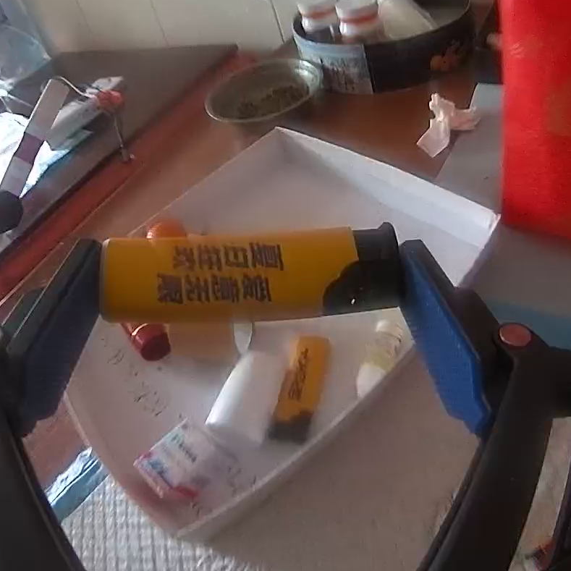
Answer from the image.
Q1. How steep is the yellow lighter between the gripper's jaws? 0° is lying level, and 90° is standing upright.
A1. 19 degrees

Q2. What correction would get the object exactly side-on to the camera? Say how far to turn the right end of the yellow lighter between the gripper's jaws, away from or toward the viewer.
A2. turn it toward the viewer by 5 degrees

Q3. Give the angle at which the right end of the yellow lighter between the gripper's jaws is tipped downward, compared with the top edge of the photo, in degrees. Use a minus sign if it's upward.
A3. -3

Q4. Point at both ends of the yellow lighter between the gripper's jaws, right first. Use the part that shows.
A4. (402, 266) and (99, 282)

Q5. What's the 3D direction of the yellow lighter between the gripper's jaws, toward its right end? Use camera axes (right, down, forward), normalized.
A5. x=0.99, y=-0.07, z=0.15

